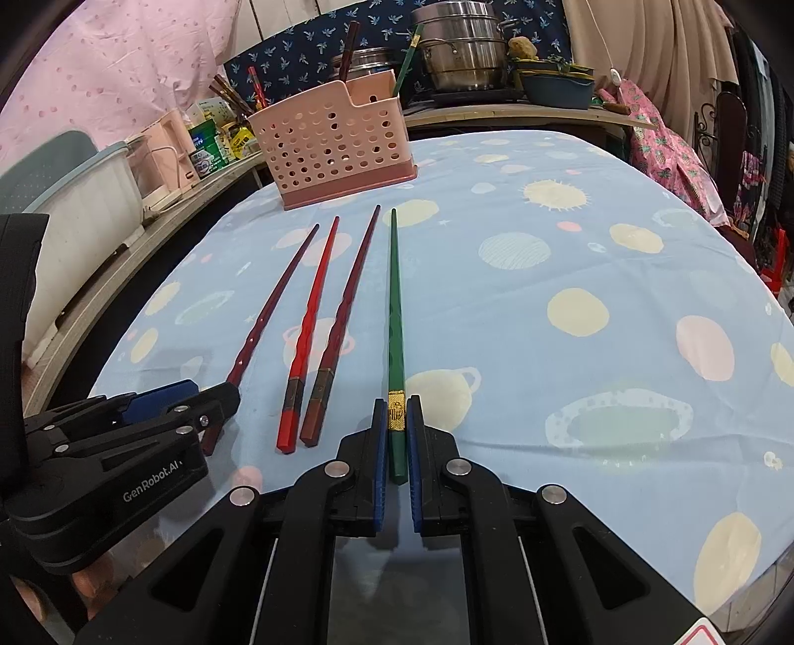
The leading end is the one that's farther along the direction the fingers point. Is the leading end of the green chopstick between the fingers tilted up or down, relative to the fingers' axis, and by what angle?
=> Up by 29°.
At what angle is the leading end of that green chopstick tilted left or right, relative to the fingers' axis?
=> Left by 1°.
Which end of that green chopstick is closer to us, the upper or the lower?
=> The lower end.
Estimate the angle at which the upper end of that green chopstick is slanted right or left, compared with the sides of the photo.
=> Left by 1°.
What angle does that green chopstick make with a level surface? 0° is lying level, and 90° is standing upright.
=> 2°.
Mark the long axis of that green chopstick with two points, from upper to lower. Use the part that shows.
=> (393, 208) and (397, 484)
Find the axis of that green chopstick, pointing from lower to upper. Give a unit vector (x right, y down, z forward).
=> [-0.01, -0.67, 0.74]
